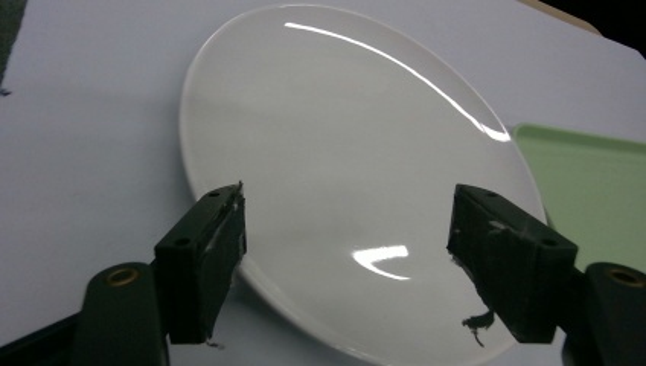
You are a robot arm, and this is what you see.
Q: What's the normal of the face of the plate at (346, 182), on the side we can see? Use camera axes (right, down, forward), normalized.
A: x=0.39, y=-0.49, z=-0.78
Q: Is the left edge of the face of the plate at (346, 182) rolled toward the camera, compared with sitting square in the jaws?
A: Yes
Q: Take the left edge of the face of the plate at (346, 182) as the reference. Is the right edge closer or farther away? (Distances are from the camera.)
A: Farther away
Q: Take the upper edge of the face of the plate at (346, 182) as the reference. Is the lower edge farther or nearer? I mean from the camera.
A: Nearer
